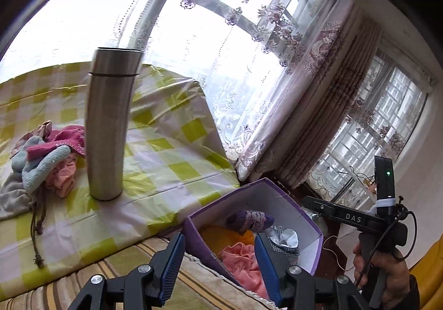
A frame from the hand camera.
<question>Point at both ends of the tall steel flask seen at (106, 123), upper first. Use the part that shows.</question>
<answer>(122, 48) and (106, 200)</answer>
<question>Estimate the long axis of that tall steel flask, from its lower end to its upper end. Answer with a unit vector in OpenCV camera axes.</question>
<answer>(0.42, -0.79, -0.44)</answer>
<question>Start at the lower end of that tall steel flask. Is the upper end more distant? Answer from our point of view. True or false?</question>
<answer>False</answer>
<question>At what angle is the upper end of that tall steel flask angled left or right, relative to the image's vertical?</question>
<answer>6° right</answer>
